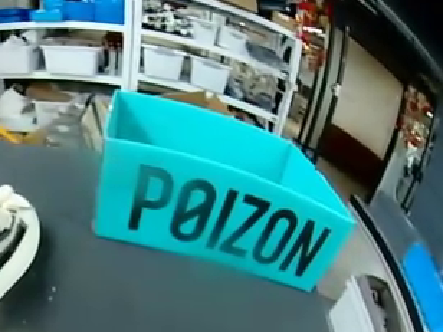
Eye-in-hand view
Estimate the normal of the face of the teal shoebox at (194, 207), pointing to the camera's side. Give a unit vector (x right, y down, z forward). x=0.18, y=0.42, z=-0.89
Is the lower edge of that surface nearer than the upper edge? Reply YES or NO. NO
